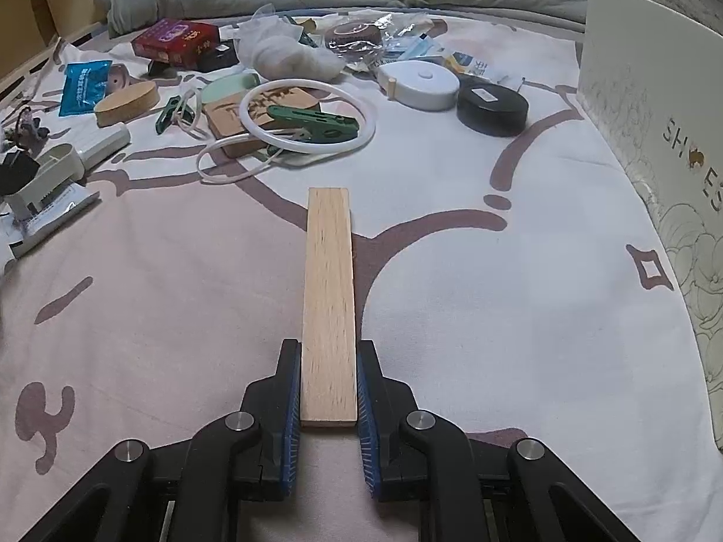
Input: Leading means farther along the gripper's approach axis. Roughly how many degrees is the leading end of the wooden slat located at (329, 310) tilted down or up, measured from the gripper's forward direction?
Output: Up by 36°.
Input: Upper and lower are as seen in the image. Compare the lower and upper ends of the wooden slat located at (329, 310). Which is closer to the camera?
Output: Lower.
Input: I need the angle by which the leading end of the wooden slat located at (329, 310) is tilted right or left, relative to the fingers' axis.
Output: Right by 1°.
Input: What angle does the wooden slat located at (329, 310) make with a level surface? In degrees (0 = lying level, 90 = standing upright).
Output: 2°.
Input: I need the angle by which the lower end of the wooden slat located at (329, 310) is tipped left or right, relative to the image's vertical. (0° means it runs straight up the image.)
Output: Left by 1°.
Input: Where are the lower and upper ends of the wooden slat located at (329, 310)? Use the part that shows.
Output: (327, 431) and (330, 187)
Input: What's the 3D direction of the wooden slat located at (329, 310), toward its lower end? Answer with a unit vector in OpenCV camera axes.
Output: [0.04, 0.80, -0.60]
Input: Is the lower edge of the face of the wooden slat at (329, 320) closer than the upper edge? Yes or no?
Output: Yes.
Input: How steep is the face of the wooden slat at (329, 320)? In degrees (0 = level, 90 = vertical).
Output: 4°.
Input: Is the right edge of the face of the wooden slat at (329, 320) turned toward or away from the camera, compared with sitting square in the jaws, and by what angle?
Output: Toward by 2°.
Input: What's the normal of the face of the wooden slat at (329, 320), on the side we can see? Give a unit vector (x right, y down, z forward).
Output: [0.05, -0.60, -0.80]
